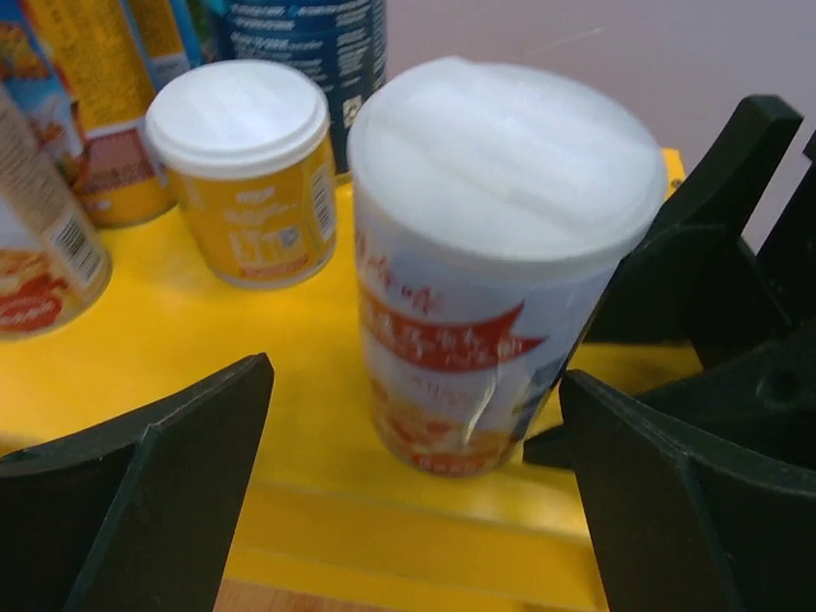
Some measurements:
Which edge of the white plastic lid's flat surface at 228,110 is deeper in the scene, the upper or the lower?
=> Upper
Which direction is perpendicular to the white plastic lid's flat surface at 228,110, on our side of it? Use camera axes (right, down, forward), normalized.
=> [0.06, -0.58, -0.81]
